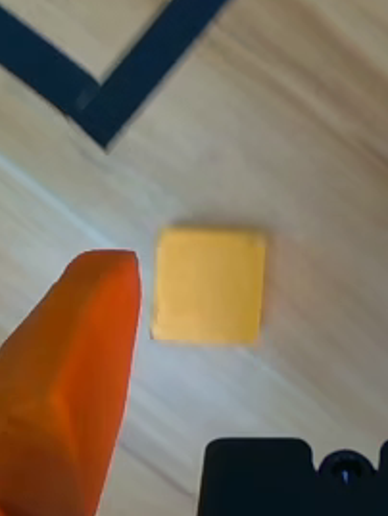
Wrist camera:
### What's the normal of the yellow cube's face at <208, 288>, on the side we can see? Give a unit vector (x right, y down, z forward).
x=-0.12, y=0.06, z=-0.99

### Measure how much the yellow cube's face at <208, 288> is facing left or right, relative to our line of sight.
left by 6 degrees

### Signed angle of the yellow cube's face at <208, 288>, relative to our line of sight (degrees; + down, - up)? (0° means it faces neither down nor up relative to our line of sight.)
6

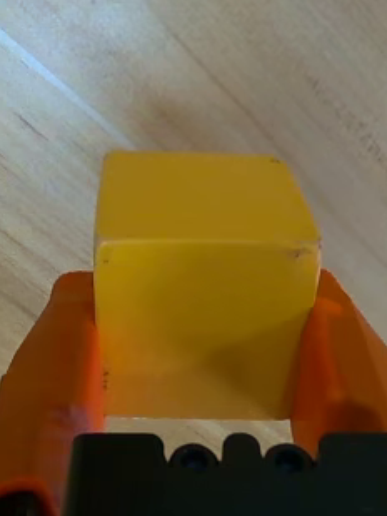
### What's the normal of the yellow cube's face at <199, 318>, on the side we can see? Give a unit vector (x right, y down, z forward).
x=0.04, y=0.50, z=-0.86

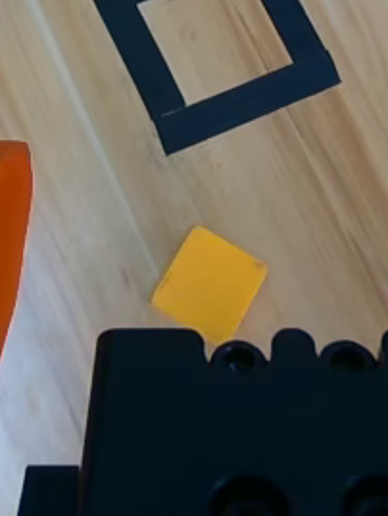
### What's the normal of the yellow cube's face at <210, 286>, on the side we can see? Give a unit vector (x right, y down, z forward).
x=0.11, y=-0.10, z=-0.99

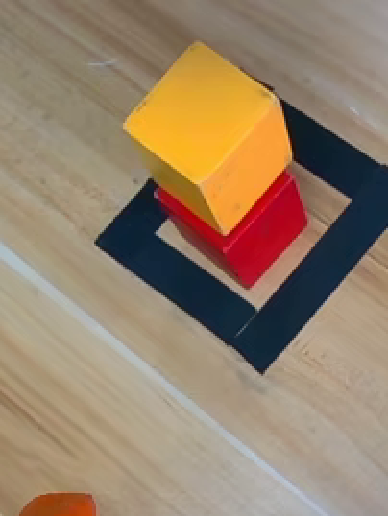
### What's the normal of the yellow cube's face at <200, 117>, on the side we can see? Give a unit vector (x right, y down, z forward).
x=-0.25, y=-0.39, z=-0.89

